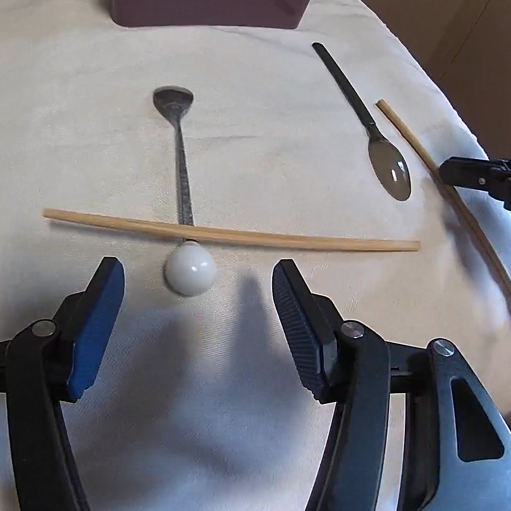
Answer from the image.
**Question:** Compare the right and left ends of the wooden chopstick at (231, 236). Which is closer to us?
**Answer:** Left.

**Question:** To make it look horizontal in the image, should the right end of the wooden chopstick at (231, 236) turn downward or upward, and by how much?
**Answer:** Turn it 5 deg up.

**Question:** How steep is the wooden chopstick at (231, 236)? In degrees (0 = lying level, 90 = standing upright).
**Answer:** 2 deg.

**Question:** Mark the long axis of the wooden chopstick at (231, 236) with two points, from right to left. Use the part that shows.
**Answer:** (420, 247) and (42, 213)

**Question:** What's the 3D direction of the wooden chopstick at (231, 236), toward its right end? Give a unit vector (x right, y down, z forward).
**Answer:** x=0.94, y=0.07, z=0.32

